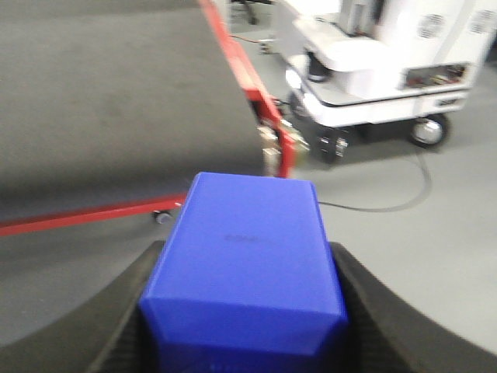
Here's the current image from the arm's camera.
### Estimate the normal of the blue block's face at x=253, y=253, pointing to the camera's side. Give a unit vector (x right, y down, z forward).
(0.06, -0.86, -0.50)

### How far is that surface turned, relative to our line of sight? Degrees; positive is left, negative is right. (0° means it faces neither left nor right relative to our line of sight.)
-6

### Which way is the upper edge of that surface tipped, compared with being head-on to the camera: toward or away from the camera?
Away

